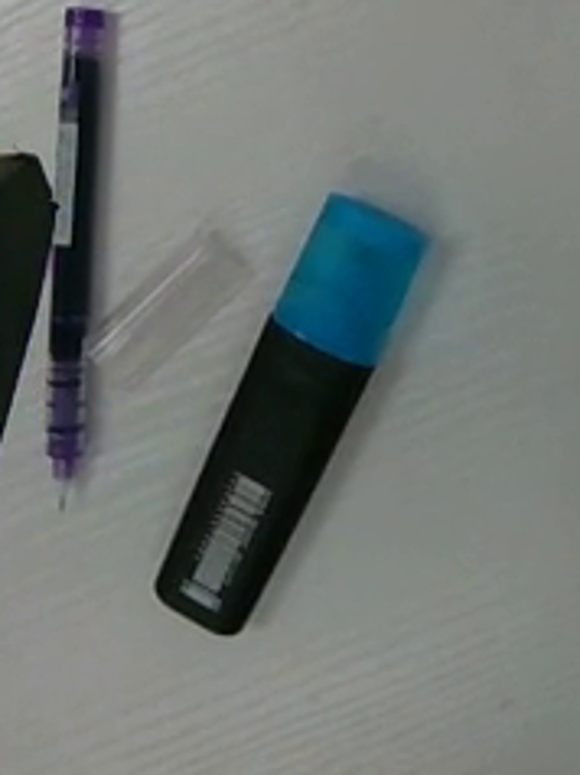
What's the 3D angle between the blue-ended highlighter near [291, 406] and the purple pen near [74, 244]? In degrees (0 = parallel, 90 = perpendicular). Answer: 22 degrees
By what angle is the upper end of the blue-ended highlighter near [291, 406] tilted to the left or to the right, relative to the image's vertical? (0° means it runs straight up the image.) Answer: 25 degrees right
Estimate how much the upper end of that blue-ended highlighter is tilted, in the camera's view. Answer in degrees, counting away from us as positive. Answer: -21
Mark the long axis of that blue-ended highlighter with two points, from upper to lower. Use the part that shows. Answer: [382, 211] and [192, 620]
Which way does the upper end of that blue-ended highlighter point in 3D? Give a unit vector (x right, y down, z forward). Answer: [0.40, -0.85, -0.33]
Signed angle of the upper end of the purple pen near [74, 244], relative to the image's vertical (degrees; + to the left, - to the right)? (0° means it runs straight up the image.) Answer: -3
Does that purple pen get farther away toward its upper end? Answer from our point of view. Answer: No
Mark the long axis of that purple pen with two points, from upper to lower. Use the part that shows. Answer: [86, 8] and [61, 496]
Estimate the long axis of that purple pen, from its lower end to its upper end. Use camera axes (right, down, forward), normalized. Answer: [0.04, -0.97, -0.25]
